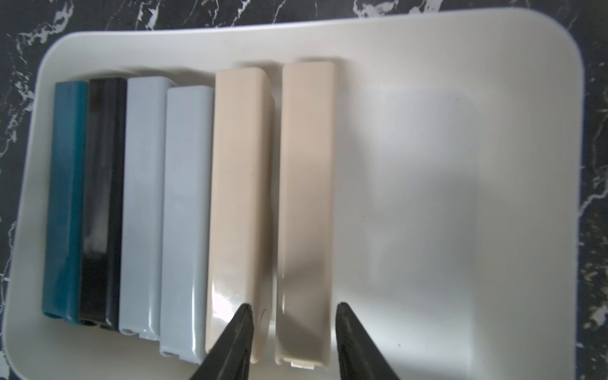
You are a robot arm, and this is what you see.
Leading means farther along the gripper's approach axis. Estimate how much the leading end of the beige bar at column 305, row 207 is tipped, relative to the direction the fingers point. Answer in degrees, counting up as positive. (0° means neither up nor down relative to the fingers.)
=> 61
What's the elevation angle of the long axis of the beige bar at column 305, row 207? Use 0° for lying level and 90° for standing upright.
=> 1°.
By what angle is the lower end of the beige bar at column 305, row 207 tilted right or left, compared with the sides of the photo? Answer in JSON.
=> {"direction": "none", "degrees": 0}
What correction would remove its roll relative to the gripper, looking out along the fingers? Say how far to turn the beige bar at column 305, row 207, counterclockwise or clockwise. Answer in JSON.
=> {"turn": "none", "degrees": 0}
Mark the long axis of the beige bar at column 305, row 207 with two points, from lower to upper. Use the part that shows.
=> column 304, row 367 and column 306, row 62
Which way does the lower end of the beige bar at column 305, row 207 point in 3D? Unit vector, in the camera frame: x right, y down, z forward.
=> [-0.01, 1.00, -0.04]
